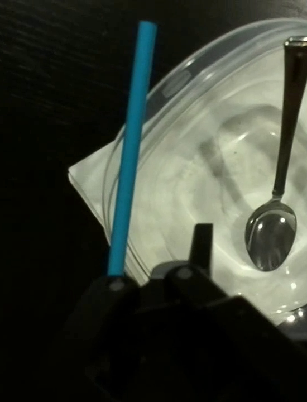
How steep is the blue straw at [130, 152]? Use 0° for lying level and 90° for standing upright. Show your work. Ends: lower [114, 277]; upper [148, 21]
Axis, upper to lower (right, down, forward): x=-0.14, y=0.97, z=0.18
Up: x=-0.05, y=0.18, z=-0.98
Result: 1°
